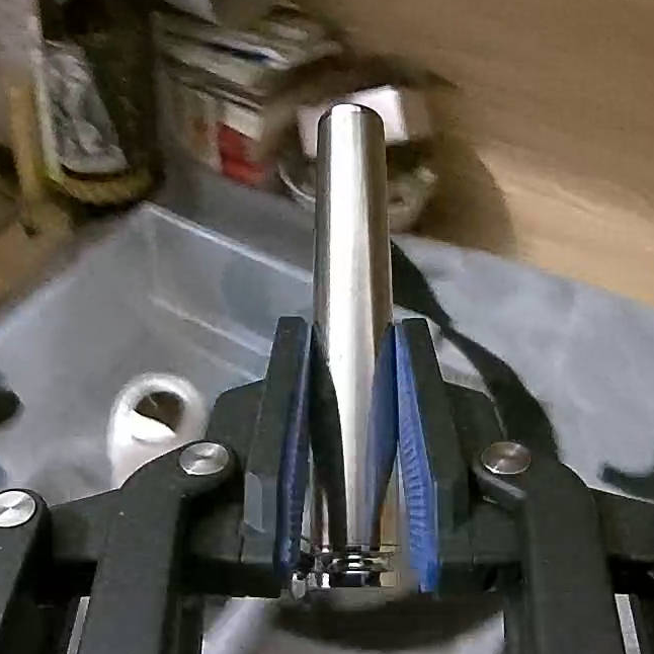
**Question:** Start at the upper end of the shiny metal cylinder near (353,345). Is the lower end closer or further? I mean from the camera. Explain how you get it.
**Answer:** Ends: lower (349,584); upper (356,104)
Axis, upper to lower (right, down, forward): [-0.04, 0.91, -0.42]
Result: Closer.

